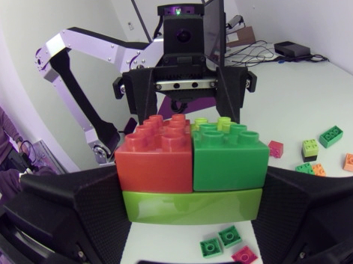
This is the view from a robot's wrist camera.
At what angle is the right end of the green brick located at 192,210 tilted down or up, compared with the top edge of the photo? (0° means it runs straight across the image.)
1 deg up.

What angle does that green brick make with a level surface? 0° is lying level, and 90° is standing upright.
20 deg.

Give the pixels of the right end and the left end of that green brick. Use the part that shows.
263,203 and 121,206

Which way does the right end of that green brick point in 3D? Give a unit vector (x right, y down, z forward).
[1.00, -0.01, -0.08]

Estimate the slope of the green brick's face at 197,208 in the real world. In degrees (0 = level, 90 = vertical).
67 deg.

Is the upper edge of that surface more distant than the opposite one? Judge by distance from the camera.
Nope.

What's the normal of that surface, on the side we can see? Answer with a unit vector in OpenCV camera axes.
[-0.08, 0.20, -0.98]

